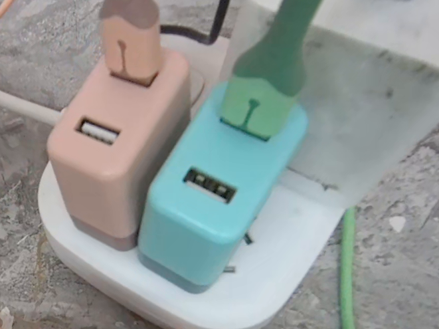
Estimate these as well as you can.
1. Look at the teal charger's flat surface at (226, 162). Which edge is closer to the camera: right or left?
the left edge
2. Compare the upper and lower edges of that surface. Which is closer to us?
the lower edge
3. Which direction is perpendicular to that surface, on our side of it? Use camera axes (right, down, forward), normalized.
[0.18, -0.50, -0.85]
